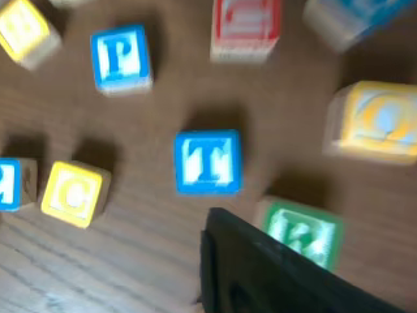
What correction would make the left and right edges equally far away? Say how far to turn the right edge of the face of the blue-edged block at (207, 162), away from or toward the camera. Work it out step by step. Normal (right, down, forward): [0.01, 0.00, -1.00]
Result: turn it toward the camera by 1 degree
